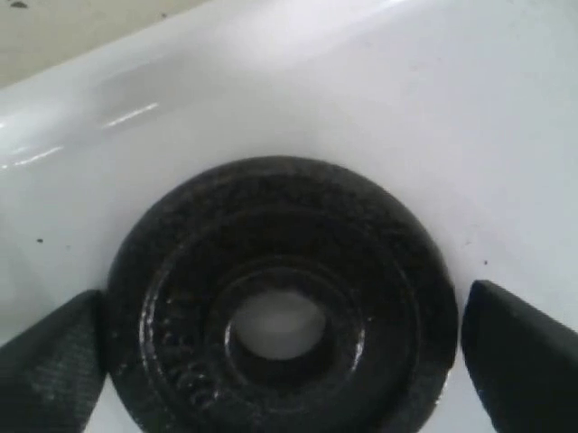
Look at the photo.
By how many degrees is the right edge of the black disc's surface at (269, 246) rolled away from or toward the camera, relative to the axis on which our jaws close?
Away by 1 degree.
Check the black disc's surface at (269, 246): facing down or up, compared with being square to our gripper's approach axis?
Up.
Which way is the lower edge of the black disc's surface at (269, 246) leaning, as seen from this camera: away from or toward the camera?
Away.
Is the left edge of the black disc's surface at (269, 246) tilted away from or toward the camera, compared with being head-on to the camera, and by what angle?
0 degrees.
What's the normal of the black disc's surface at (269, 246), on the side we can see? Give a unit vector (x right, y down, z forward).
(0.04, 0.08, -1.00)
